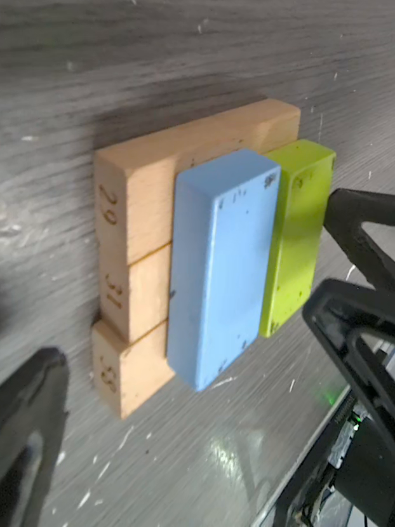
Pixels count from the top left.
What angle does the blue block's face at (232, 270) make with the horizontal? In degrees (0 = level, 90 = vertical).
1°.

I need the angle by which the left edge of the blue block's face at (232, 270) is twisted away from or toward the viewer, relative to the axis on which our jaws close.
Toward the viewer by 49°.

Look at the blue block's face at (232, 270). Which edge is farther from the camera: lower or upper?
The lower edge.

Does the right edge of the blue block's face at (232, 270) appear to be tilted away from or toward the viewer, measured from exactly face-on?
Away from the viewer.

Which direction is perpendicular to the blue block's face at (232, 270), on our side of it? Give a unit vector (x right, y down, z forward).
x=0.70, y=0.46, z=-0.55

